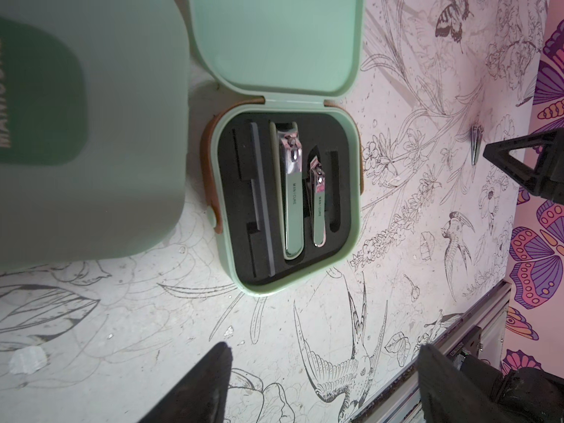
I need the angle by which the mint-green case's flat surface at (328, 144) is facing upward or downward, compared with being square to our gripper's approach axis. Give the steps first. Normal (right, down, forward): [0.50, 0.17, -0.85]
Fingers: [0.16, -0.43, 0.89]
Result: Upward by 13°
